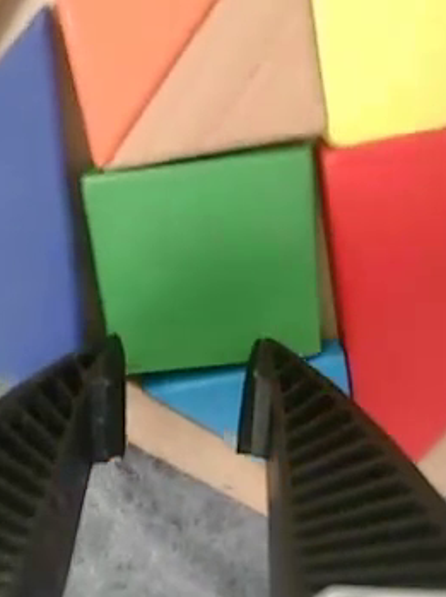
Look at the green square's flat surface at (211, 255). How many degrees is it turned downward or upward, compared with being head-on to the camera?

21 deg down.

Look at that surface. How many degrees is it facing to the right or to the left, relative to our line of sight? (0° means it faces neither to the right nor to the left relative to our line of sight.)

2 deg right.

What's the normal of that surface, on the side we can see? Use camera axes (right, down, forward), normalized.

(0.05, 0.40, -0.91)

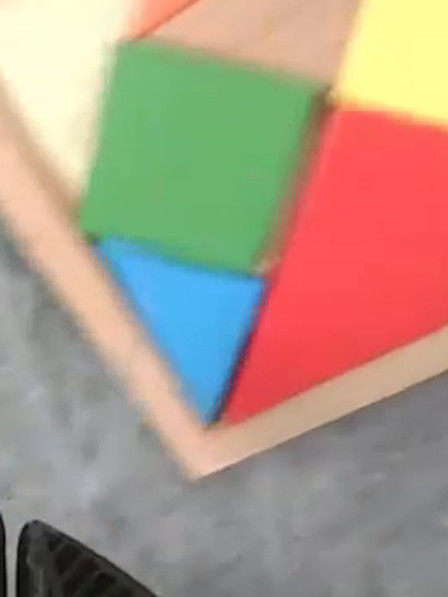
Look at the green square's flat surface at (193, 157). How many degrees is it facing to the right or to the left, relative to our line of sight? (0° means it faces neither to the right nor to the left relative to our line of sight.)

2 deg right.

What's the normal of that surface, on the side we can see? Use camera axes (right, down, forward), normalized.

(0.07, 0.38, -0.92)

